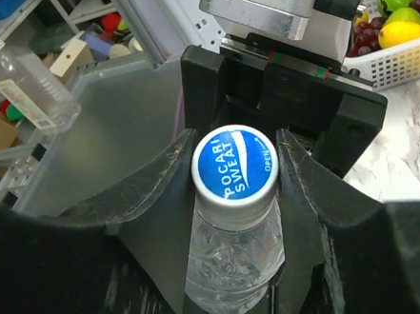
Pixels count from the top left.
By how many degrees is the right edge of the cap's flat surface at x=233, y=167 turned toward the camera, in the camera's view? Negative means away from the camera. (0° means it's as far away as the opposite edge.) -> 4
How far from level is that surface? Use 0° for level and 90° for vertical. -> 22°
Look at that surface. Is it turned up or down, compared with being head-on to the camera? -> up
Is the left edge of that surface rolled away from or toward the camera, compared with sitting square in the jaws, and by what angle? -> 1° away
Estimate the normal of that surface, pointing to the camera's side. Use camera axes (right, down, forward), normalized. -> x=-0.12, y=-0.42, z=-0.90
